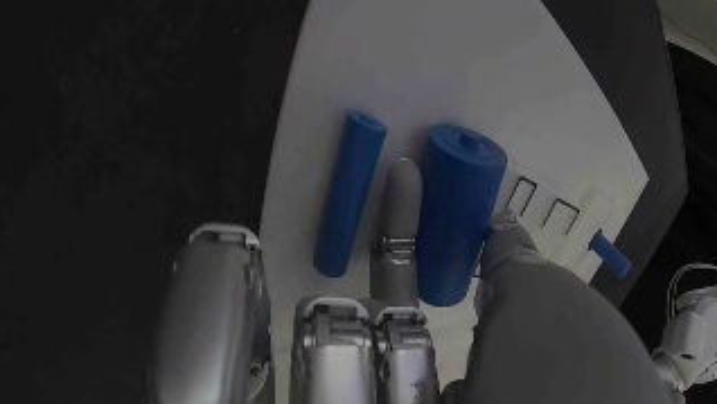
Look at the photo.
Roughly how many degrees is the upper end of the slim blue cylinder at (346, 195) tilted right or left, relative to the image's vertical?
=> 14° right
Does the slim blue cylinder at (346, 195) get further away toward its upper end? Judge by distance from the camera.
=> No
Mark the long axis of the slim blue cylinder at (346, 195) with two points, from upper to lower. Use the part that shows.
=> (367, 114) and (328, 276)
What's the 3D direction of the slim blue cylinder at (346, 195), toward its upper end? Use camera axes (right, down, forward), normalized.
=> (0.28, -0.88, -0.39)
